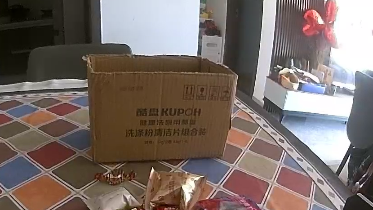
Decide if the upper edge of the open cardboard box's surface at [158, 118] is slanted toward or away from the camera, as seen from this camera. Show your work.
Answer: Normal (right, down, forward): [0.32, 0.37, -0.87]
Result: Toward
